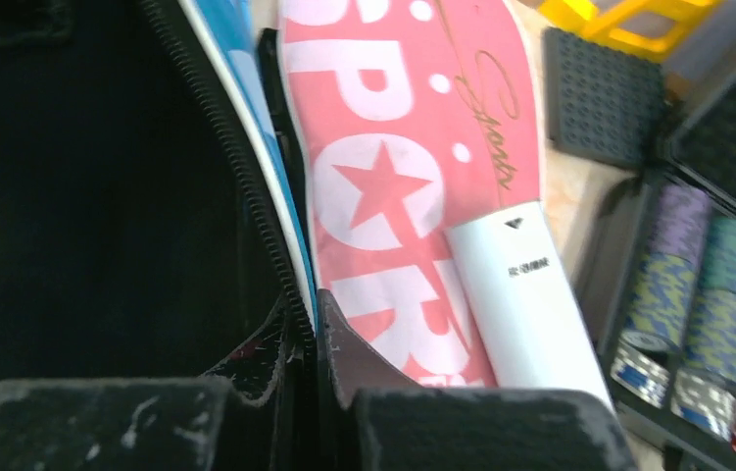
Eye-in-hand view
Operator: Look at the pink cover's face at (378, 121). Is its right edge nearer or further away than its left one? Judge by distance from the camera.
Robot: further away
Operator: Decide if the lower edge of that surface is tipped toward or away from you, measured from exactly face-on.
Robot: toward
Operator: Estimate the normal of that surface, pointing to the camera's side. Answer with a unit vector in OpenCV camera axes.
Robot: (0.32, -0.26, -0.91)
